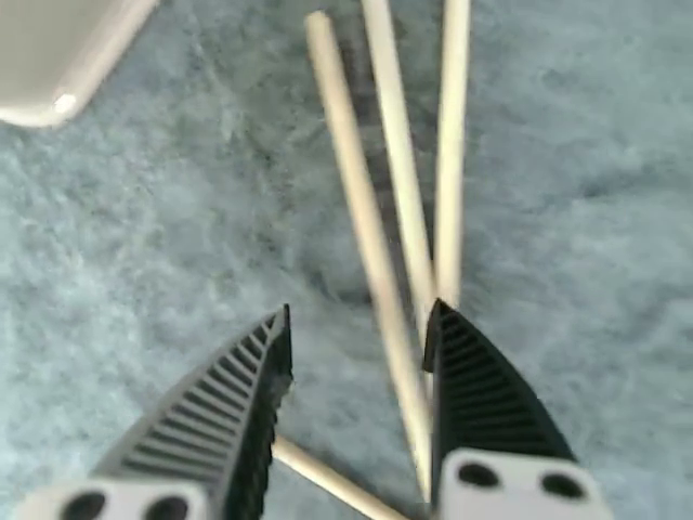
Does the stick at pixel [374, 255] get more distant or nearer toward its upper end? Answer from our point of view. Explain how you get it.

Ends: upper [314, 12]; lower [435, 498]
Axis, lower to upper (right, down, forward): (-0.25, -0.96, -0.15)
Result: Nearer.

